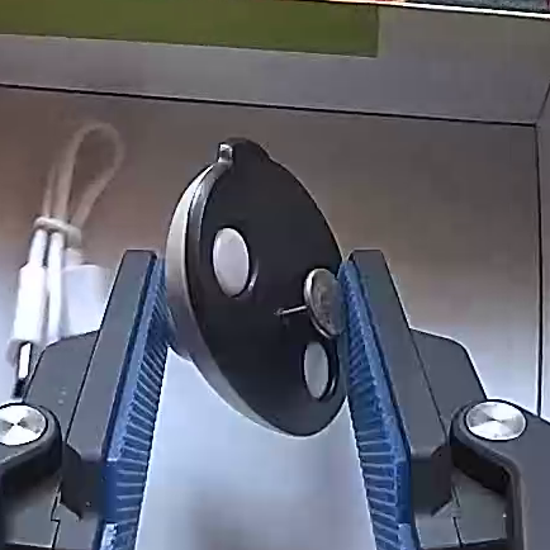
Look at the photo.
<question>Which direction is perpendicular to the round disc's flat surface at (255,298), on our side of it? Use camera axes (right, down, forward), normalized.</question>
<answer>[0.72, -0.17, -0.67]</answer>
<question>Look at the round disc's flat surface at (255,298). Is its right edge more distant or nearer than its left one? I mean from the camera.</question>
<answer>more distant</answer>
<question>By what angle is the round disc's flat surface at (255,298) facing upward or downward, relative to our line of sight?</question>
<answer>upward by 12°</answer>
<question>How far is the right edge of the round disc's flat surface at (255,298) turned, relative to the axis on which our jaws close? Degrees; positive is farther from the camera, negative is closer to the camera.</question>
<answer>44</answer>
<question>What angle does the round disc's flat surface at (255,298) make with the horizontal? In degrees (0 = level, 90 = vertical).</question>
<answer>50°</answer>
